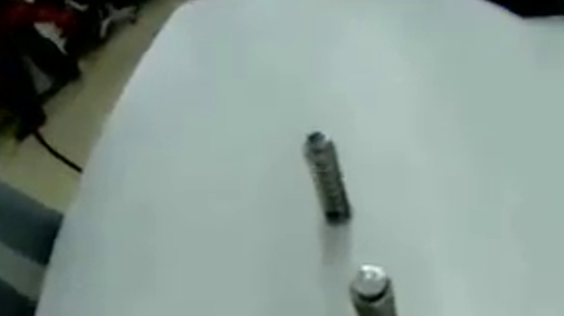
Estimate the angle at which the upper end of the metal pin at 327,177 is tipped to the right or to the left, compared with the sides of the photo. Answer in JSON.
{"direction": "left", "degrees": 17}
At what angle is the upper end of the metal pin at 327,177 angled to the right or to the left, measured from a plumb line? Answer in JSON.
{"direction": "left", "degrees": 1}
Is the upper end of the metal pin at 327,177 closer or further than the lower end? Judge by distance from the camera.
closer
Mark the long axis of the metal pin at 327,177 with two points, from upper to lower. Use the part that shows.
314,132 and 341,222
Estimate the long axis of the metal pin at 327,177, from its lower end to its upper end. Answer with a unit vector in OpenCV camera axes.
[-0.29, -0.72, -0.63]
